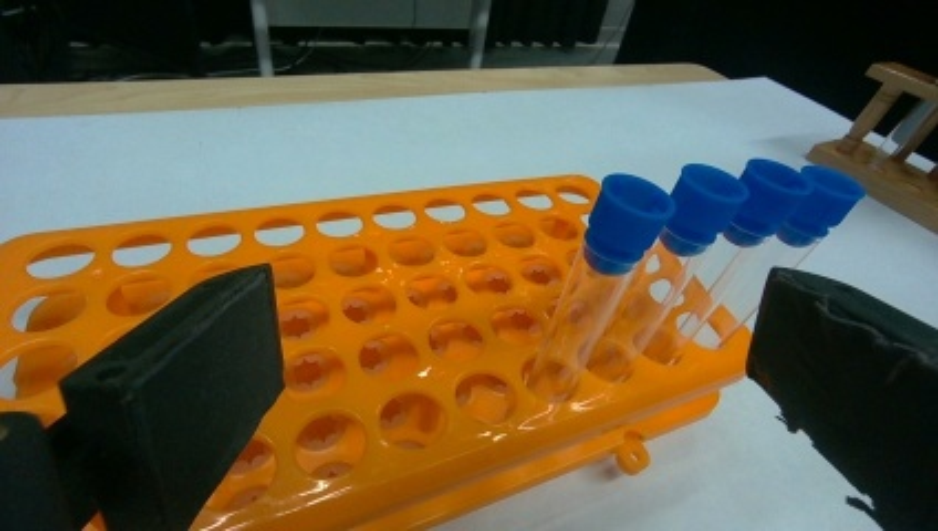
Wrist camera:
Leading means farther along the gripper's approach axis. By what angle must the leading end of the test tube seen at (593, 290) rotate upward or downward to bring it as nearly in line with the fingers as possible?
Turn it upward by 61 deg.
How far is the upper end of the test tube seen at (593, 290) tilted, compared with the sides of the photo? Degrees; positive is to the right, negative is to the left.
26
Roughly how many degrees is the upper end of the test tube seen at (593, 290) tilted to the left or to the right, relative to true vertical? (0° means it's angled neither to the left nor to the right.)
To the right by 1 deg.
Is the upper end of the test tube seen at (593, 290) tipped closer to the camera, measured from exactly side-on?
Yes.
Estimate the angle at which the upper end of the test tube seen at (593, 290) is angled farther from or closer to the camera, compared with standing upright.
Closer to the camera by 4 deg.
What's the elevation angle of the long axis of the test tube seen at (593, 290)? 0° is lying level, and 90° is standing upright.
86 deg.
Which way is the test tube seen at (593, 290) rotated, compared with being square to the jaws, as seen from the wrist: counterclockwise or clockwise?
Clockwise.
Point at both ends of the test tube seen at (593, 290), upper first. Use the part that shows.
(647, 180) and (540, 397)
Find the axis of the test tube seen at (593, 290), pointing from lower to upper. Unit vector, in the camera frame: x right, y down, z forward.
x=0.14, y=-0.69, z=-0.71
